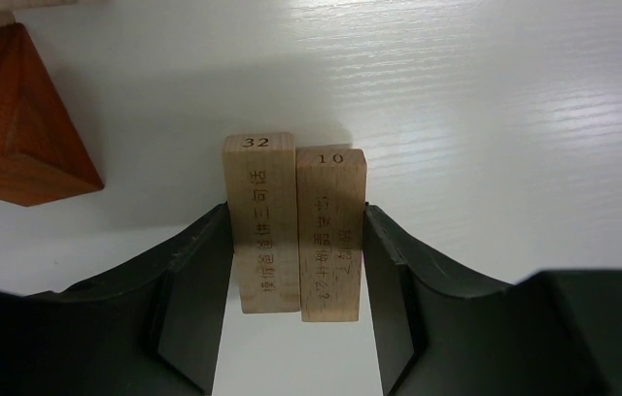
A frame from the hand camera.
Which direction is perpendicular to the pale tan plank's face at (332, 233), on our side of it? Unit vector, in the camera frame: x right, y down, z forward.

[0.05, 0.52, -0.85]

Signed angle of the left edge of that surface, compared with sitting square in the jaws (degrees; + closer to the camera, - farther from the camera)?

3

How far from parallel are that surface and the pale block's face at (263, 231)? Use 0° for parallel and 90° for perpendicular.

2°

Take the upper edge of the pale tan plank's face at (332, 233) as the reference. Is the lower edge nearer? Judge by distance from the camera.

nope

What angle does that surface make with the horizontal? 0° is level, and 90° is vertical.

6°

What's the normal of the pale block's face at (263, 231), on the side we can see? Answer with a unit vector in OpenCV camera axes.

[0.09, 0.52, -0.85]

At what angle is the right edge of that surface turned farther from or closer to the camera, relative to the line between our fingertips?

5° farther

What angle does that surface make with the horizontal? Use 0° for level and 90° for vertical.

4°

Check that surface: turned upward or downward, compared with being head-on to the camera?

down

